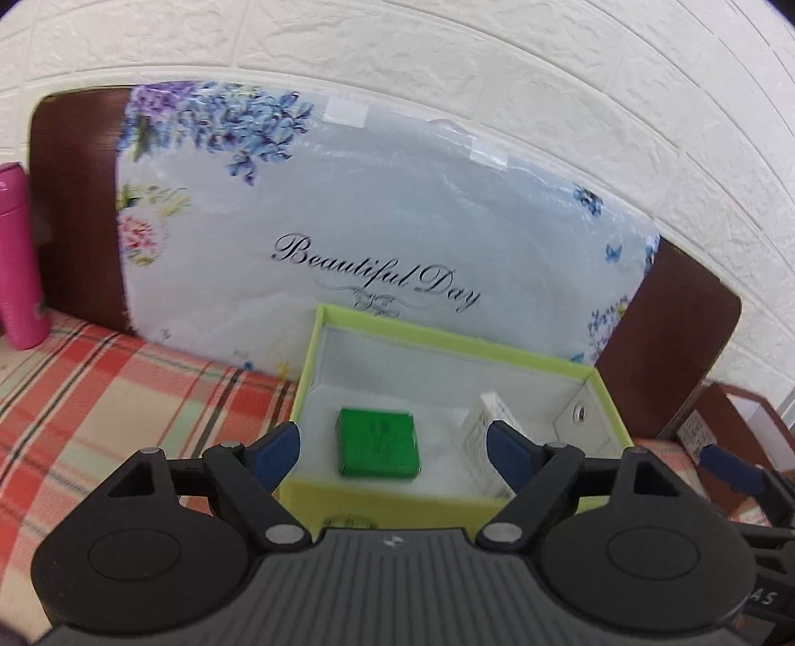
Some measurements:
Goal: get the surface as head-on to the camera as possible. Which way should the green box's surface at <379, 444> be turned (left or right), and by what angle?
Turn it left by 11 deg
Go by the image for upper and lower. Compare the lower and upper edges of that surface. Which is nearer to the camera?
Lower
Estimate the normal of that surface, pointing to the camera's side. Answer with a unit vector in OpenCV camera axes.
x=0.21, y=-0.73, z=-0.65
